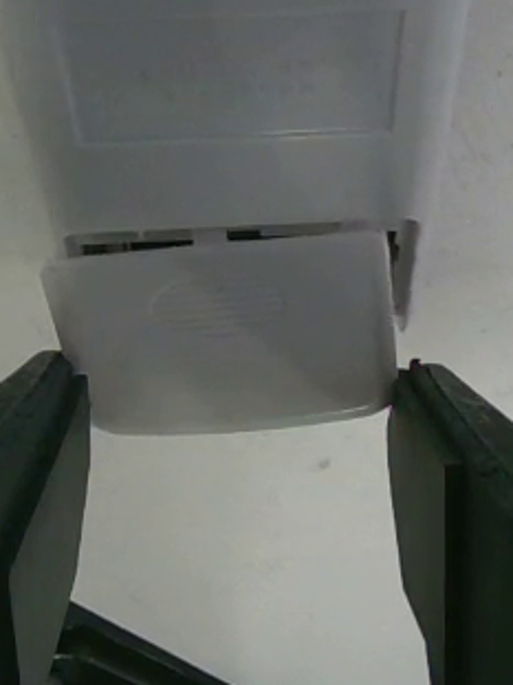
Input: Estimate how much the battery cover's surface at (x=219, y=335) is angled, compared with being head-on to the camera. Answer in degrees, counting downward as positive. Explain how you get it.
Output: Normal (right, down, forward): x=-0.01, y=0.43, z=-0.90
Result: 25
